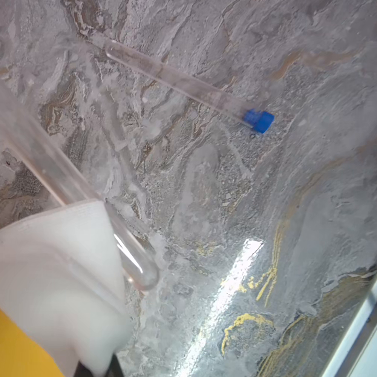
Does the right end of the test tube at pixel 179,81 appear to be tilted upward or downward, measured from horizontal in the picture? downward
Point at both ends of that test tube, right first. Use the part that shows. 270,124 and 92,39
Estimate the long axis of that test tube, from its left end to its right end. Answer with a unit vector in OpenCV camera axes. [0.87, 0.48, 0.08]
